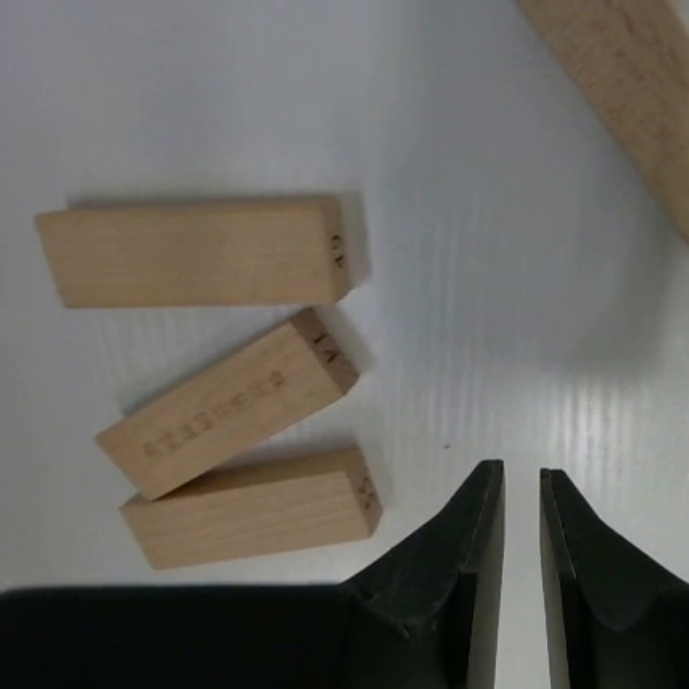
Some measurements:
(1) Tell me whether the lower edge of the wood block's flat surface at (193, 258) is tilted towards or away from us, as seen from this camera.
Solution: away from us
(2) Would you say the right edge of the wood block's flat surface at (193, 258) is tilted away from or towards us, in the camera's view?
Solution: towards us
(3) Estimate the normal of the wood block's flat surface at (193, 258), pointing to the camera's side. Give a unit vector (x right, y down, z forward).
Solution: x=-0.30, y=0.31, z=-0.90
